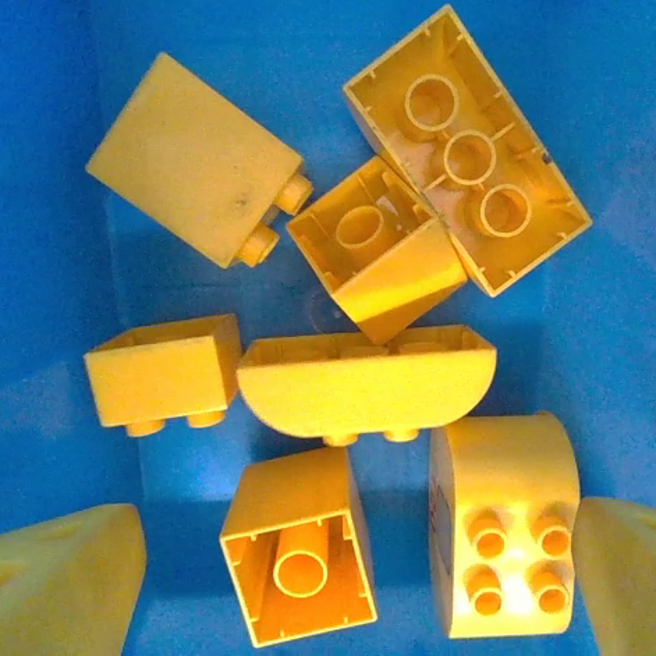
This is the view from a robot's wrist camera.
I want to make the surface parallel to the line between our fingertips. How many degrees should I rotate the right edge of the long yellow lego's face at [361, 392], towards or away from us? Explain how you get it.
Normal (right, down, forward): (-0.02, 0.24, -0.97)
Line between the fingertips: (1.00, -0.02, -0.05)
Result: turn it 2° towards us
